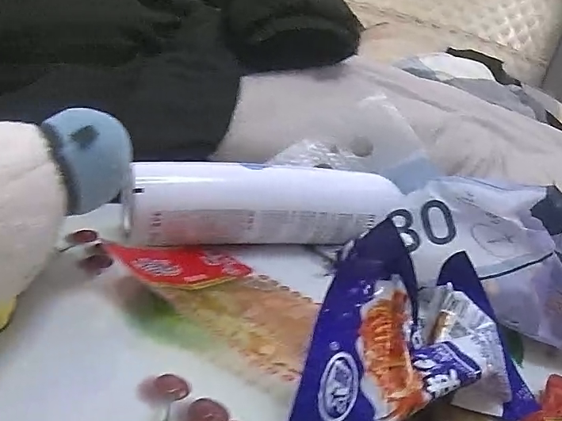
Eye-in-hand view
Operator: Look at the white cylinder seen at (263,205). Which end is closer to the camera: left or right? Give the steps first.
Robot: Ends: right (401,211); left (125,208)
Axis, left to right (right, down, forward): (0.93, 0.02, 0.38)
Result: the left end
